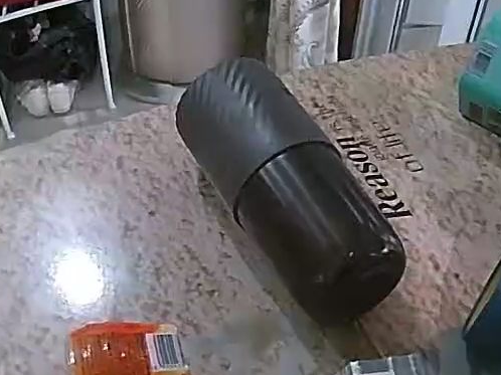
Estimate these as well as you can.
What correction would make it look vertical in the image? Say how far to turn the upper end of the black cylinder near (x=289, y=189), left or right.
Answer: turn it right by 35°
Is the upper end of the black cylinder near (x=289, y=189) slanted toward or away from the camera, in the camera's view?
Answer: away
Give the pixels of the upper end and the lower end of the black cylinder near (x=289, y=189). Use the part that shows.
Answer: (x=205, y=72) and (x=372, y=307)
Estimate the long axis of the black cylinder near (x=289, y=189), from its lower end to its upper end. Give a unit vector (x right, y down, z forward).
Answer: x=-0.47, y=-0.70, z=0.54
